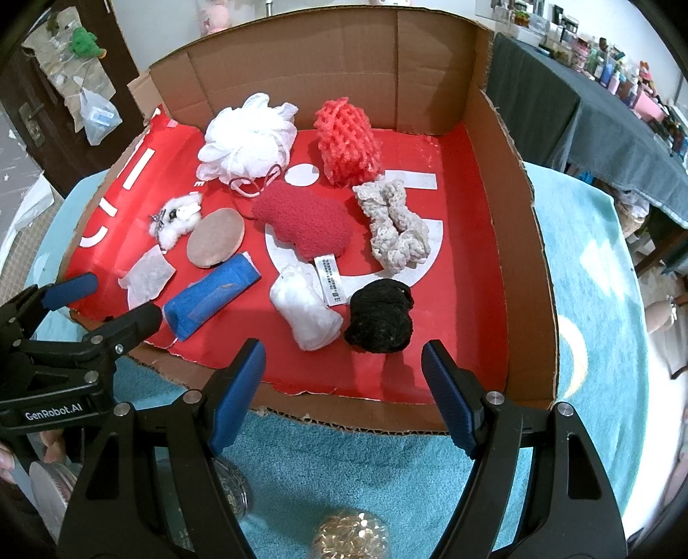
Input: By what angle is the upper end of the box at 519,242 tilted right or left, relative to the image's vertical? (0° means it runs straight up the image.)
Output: Left by 12 degrees
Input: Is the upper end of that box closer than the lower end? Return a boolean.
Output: False
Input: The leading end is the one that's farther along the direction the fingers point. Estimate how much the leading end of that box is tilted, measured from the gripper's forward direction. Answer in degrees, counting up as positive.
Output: 49
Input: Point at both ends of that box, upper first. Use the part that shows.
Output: 461,85 and 530,409
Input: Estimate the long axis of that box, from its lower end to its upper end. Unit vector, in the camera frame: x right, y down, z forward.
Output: (0.15, -0.90, 0.42)
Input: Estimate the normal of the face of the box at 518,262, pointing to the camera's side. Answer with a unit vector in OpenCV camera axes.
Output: (-0.99, -0.10, 0.13)
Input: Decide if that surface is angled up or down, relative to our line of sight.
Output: Up
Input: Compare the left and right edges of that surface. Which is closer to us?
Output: The right edge
